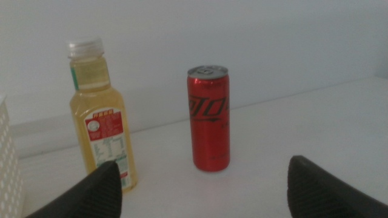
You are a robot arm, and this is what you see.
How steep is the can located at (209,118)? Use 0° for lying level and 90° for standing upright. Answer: 87°.
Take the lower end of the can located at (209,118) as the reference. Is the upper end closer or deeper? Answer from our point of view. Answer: Closer.
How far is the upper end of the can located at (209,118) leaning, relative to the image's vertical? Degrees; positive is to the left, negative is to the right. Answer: 1
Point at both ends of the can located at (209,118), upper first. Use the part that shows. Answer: (207,65) and (210,171)
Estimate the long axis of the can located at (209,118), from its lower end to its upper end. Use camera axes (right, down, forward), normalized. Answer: [-0.04, -0.89, -0.45]
